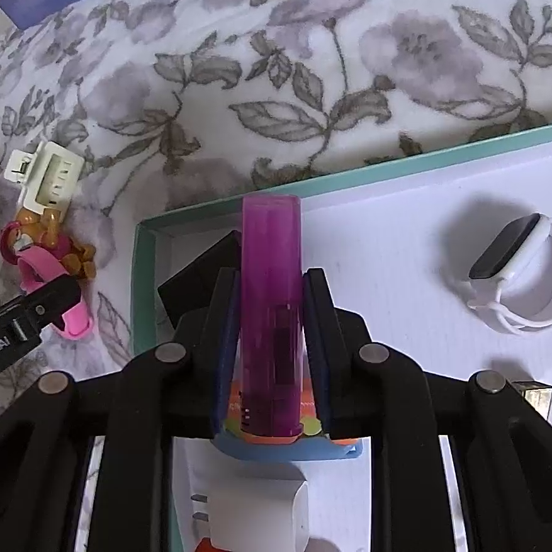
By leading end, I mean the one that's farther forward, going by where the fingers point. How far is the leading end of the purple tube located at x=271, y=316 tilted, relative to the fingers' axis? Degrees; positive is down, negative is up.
-64
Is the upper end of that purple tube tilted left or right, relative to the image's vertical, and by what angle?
right by 1 degree
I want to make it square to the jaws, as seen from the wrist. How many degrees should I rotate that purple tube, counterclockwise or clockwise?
turn it counterclockwise by 1 degree
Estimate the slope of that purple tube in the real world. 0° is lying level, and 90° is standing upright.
10 degrees
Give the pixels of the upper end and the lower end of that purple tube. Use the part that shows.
x=273, y=194 and x=268, y=436
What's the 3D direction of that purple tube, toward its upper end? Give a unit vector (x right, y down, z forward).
(0.02, -1.00, -0.06)
